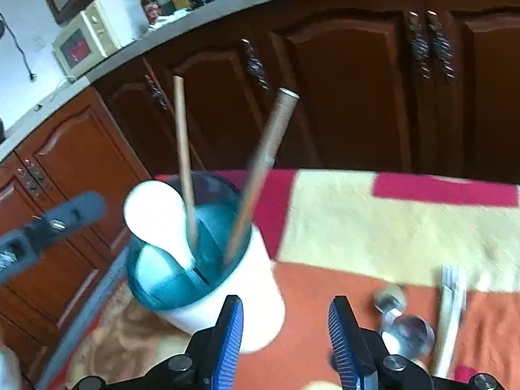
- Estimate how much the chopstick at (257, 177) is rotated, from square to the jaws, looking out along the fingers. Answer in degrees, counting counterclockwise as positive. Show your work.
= Ends: lower (227, 265); upper (289, 90)
Axis, upper to lower (right, down, forward): [-0.29, 0.77, 0.57]
Fingers: [0.06, -0.15, 0.99]
Result: -21
